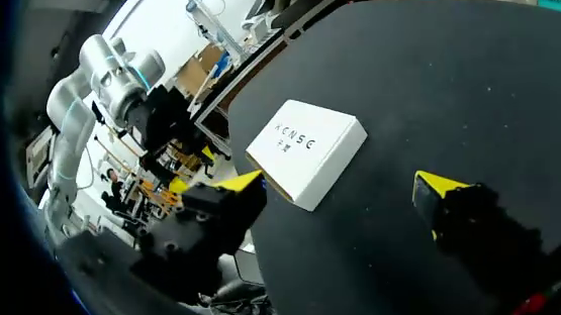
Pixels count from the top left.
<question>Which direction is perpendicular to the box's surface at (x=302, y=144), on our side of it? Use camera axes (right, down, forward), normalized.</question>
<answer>[-0.65, -0.49, -0.58]</answer>
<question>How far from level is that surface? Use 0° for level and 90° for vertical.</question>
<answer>2°.</answer>
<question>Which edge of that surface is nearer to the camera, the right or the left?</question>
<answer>The right edge.</answer>
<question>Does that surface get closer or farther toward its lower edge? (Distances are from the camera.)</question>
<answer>Closer.</answer>
